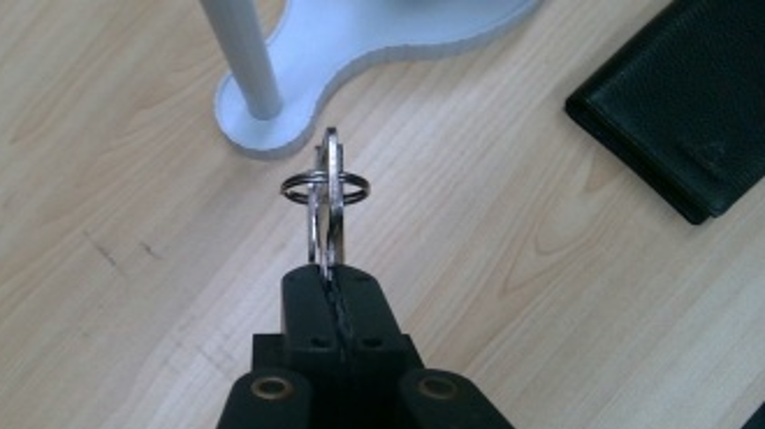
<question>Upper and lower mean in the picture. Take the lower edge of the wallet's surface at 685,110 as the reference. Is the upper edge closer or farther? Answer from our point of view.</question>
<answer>farther</answer>
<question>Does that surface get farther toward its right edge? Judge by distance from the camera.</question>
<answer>yes</answer>
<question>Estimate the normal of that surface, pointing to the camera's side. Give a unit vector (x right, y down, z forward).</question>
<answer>x=0.10, y=-0.22, z=-0.97</answer>
